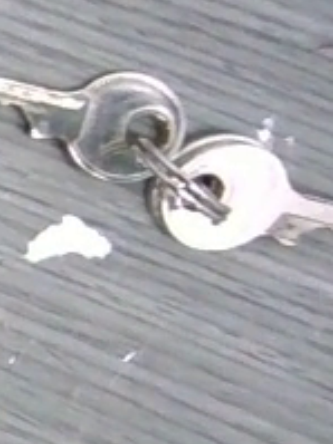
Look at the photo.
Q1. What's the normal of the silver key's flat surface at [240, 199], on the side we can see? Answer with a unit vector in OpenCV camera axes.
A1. [0.56, 0.20, -0.80]

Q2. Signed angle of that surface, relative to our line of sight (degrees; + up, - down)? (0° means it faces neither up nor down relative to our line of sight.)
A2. -13

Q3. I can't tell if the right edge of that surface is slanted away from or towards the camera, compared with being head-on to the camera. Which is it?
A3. Away

